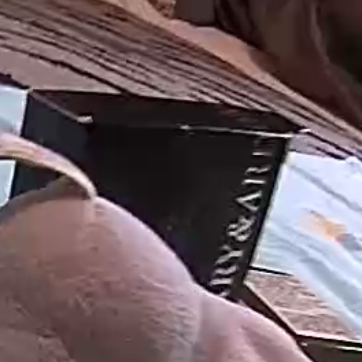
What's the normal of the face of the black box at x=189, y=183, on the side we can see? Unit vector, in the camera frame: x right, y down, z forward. x=0.66, y=0.37, z=-0.65
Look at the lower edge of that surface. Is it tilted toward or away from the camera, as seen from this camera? Away
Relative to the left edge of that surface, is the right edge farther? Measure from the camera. Yes
